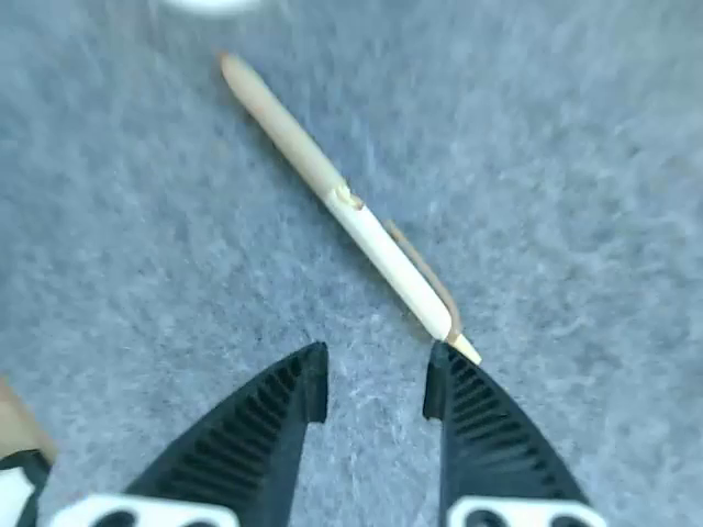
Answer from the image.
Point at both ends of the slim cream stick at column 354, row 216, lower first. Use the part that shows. column 476, row 365 and column 223, row 55
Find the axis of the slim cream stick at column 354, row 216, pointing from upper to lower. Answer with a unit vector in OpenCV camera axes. x=0.62, y=0.77, z=-0.15
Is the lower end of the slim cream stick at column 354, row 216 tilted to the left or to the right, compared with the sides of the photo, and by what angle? right by 39°
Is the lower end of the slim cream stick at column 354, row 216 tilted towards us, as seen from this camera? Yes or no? yes
